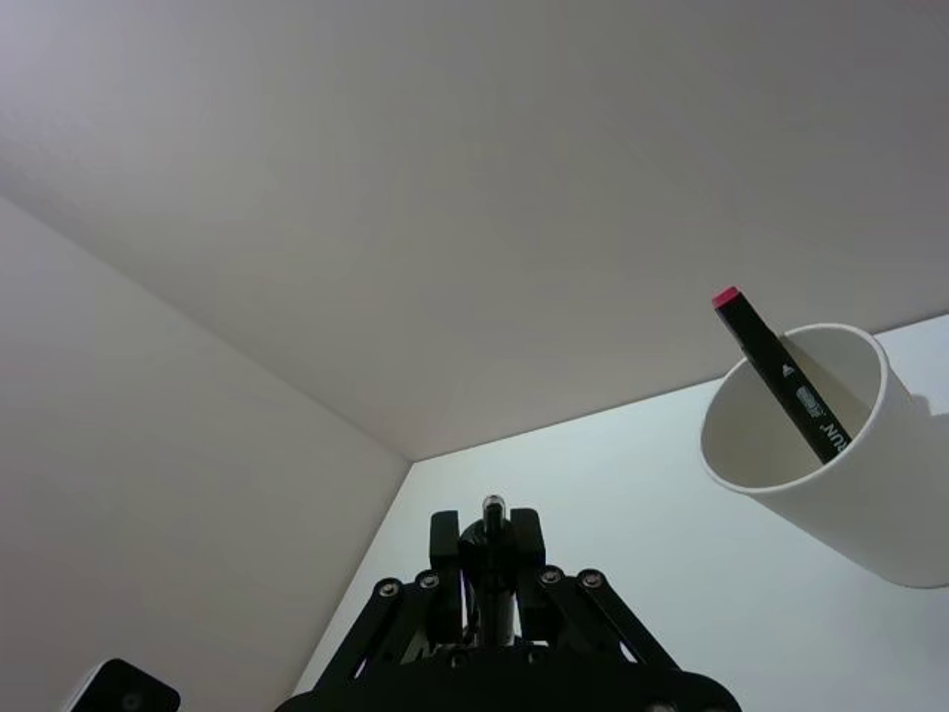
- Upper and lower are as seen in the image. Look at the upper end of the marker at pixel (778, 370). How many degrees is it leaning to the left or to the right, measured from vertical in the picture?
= 36° to the left
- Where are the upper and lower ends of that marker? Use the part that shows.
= (722, 291) and (840, 455)
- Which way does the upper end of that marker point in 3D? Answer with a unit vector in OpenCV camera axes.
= (-0.54, -0.83, 0.14)
